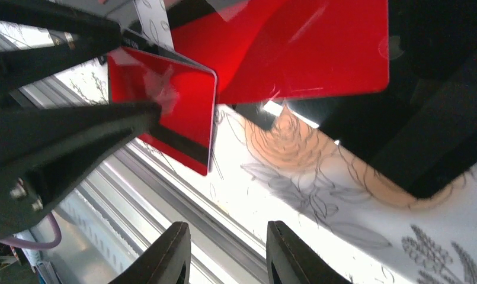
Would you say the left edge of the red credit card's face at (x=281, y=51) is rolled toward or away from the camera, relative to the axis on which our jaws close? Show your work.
Normal (right, down, forward): x=-0.57, y=0.30, z=-0.77
Line between the fingertips: x=1.00, y=-0.01, z=0.01
Result: Away.
